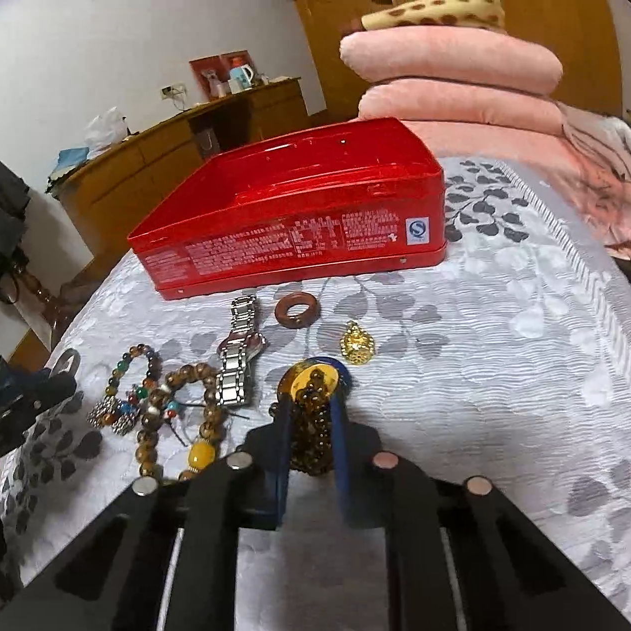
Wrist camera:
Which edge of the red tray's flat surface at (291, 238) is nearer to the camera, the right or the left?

the right edge

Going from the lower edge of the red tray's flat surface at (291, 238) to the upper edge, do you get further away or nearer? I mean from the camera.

nearer

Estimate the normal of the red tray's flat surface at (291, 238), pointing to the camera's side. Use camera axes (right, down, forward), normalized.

(-0.09, 0.71, -0.70)

